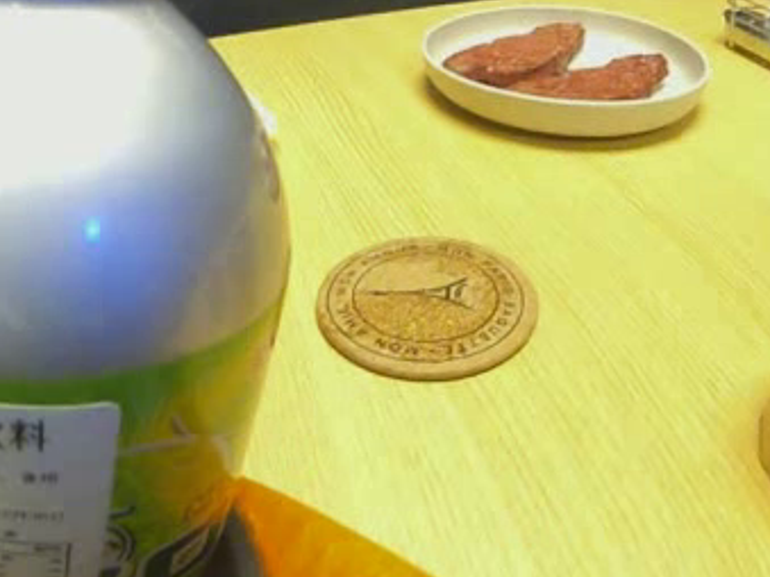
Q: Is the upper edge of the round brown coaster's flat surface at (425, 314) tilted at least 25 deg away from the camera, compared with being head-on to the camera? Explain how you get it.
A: Normal (right, down, forward): (0.03, -0.77, -0.63)
Result: yes
